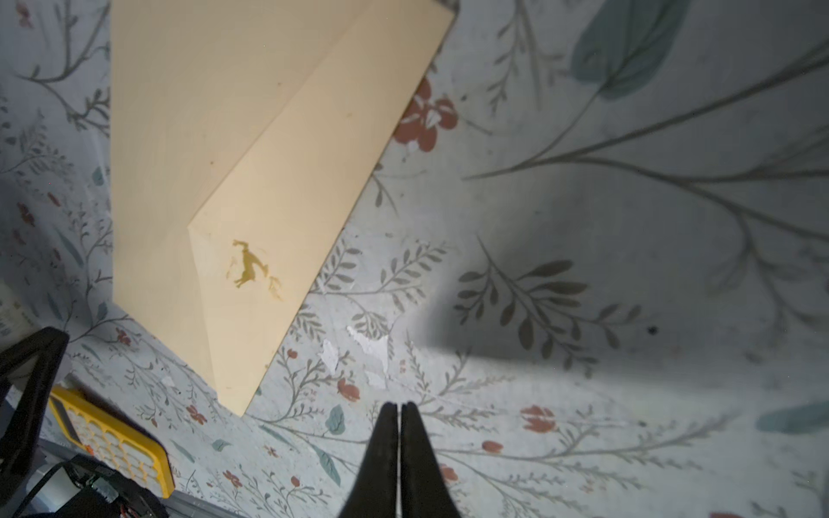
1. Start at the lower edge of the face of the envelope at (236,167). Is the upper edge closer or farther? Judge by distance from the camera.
closer
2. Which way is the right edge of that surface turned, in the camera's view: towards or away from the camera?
towards the camera
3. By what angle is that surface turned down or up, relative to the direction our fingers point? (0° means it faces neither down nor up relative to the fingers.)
4° up
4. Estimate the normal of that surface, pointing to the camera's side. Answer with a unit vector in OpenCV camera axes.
[-0.31, 0.38, -0.87]
